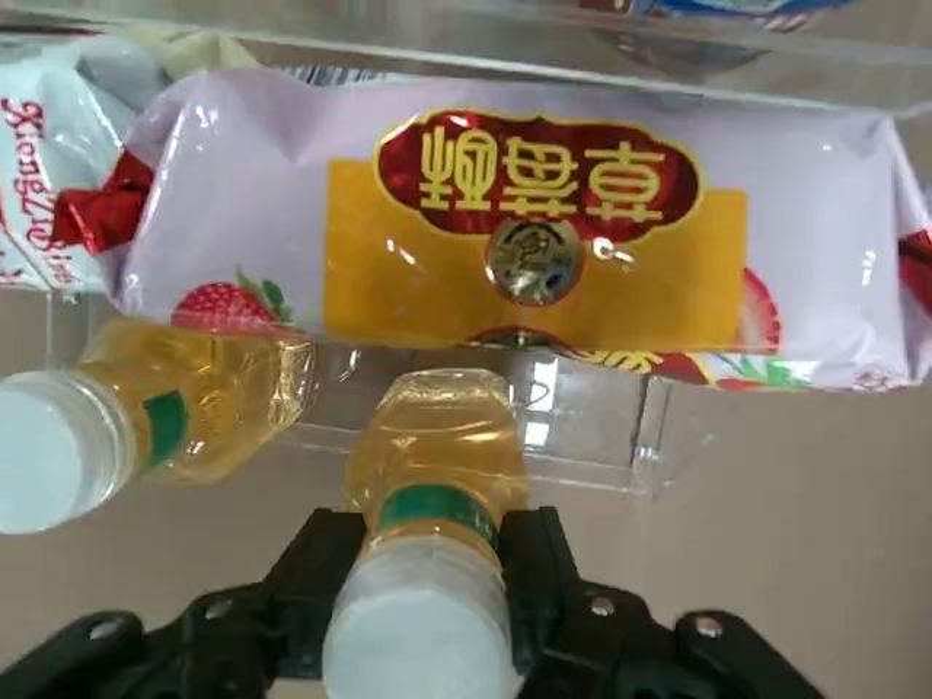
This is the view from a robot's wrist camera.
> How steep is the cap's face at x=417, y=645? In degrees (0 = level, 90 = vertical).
7 degrees
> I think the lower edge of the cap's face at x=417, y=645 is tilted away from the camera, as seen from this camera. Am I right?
Yes
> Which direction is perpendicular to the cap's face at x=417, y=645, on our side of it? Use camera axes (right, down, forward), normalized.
(0.02, 0.08, -1.00)
